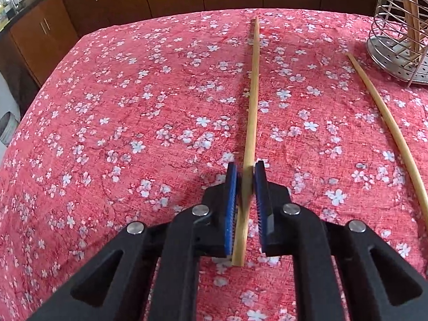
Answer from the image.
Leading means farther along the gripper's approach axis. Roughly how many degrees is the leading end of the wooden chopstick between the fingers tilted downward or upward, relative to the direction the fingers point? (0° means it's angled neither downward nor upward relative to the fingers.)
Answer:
36° upward
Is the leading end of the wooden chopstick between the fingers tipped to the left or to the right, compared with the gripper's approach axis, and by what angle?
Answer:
5° to the right
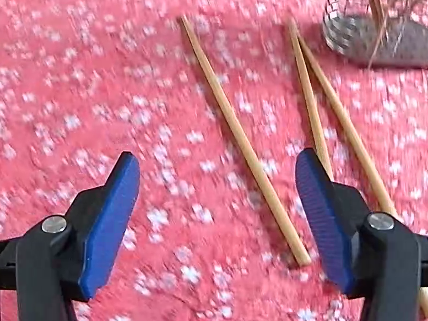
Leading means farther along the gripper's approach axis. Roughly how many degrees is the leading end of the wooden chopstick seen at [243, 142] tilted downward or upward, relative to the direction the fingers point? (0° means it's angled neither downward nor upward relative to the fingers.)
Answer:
23° upward
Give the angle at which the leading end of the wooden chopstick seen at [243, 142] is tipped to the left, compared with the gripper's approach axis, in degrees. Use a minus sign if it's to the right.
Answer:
20
